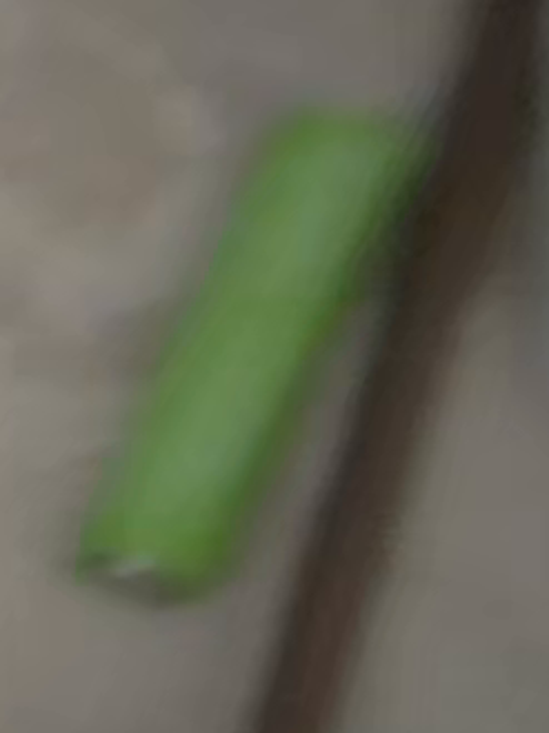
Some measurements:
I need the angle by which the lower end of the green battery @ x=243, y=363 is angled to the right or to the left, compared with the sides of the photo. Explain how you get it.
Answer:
Ends: lower x=129, y=589; upper x=369, y=113
Result: 27° left
